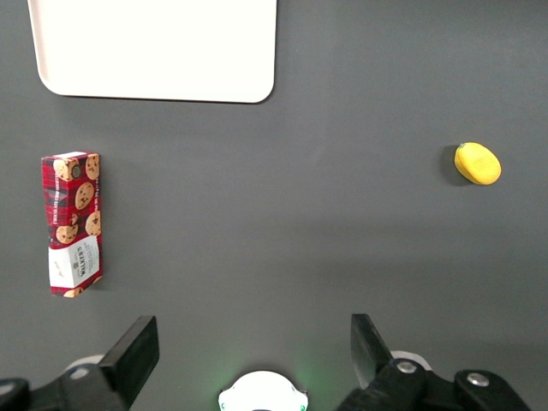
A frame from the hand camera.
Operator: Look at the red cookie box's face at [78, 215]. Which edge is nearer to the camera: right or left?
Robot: Left.
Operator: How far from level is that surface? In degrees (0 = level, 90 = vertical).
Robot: 80°.
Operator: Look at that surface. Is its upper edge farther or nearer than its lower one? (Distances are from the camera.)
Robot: Nearer.
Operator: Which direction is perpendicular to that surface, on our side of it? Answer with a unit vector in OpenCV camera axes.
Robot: (0.98, 0.16, -0.14)
